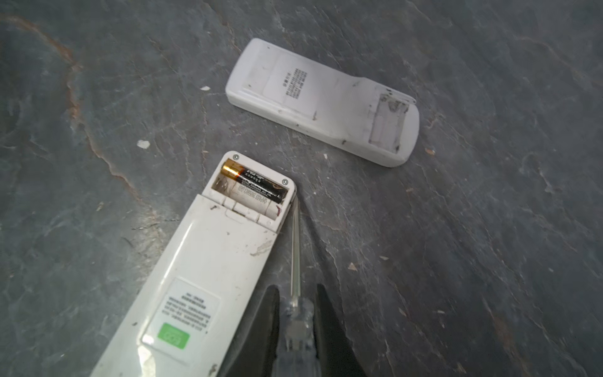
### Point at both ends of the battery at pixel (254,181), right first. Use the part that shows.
(284,197) and (223,164)

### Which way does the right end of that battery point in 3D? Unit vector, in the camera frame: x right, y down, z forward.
x=0.89, y=0.46, z=0.05

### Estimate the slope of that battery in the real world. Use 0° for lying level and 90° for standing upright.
2 degrees

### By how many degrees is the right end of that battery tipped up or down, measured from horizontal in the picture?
29 degrees down

